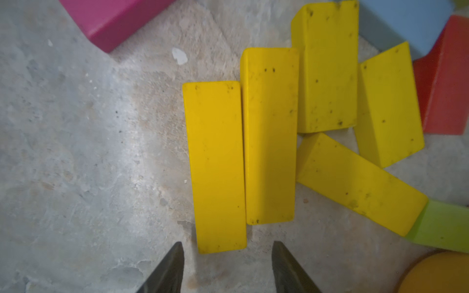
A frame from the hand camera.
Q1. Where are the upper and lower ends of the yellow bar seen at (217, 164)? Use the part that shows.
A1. (212, 81) and (222, 251)

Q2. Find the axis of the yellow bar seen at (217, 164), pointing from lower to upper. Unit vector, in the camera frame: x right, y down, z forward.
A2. x=-0.05, y=-0.99, z=-0.12

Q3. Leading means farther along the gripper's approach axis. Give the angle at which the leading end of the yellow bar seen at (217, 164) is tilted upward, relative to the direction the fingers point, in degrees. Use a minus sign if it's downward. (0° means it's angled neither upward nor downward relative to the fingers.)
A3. 73

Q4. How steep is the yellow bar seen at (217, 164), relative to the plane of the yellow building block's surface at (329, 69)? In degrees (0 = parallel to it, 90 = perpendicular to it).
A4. 0 degrees

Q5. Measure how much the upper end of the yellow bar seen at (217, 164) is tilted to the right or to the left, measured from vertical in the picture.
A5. left by 3 degrees

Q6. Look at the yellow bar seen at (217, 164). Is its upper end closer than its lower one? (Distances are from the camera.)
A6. yes

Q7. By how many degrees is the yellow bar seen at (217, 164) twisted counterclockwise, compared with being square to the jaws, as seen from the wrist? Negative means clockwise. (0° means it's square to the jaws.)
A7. 4

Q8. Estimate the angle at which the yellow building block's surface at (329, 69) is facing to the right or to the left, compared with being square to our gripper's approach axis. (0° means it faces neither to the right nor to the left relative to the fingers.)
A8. right by 6 degrees

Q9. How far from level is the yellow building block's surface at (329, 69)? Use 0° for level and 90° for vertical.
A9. 1 degree

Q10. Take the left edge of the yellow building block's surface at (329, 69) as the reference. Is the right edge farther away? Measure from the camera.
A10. yes

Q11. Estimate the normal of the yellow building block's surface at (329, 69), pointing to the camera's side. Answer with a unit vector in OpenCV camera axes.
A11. x=0.13, y=0.12, z=-0.98

